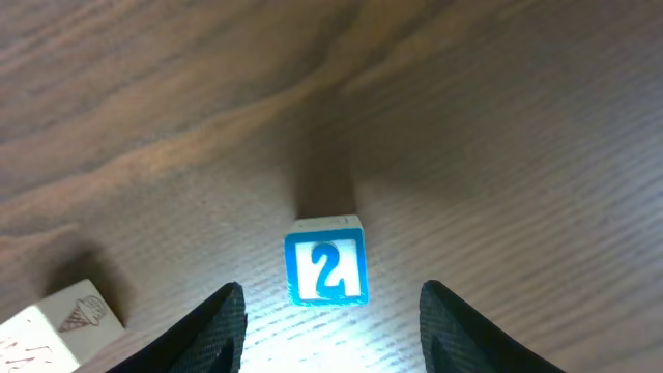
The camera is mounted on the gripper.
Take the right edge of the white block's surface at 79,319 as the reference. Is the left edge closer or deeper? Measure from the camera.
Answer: closer
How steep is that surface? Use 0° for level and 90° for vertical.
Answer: 90 degrees
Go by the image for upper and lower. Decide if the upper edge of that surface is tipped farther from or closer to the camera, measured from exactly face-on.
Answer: farther from the camera
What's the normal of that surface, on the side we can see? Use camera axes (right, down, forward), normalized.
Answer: x=0.83, y=-0.56, z=-0.04
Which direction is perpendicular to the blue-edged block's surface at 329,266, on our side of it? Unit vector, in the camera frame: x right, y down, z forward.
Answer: x=-0.02, y=0.06, z=-1.00
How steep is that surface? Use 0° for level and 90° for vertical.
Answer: 0 degrees
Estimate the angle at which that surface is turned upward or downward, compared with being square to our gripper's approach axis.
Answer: 21 degrees upward
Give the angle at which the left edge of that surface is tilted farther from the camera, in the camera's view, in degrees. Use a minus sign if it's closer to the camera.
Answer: 1
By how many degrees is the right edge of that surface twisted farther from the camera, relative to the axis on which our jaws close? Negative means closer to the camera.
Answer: -1
